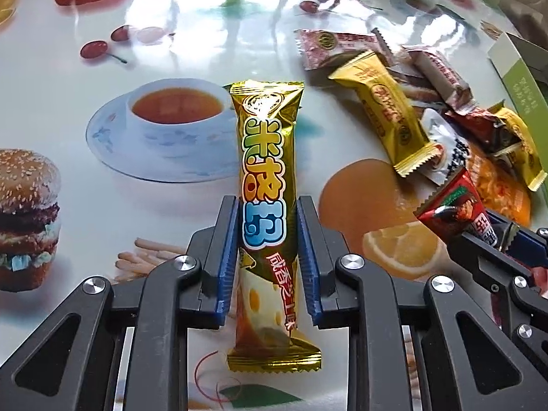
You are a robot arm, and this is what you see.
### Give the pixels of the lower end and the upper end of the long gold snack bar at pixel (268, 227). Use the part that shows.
(269, 372) and (267, 80)

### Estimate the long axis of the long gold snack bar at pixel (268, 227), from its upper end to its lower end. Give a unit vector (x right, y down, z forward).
[0.01, 0.98, -0.20]

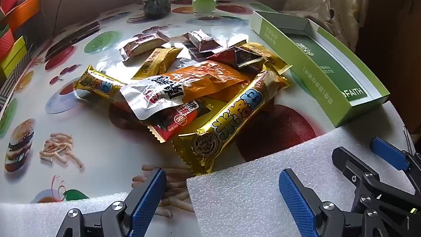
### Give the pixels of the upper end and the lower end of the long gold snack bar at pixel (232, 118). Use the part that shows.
(278, 71) and (186, 165)

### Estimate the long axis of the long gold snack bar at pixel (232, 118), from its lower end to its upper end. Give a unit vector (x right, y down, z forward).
[0.68, -0.65, 0.35]

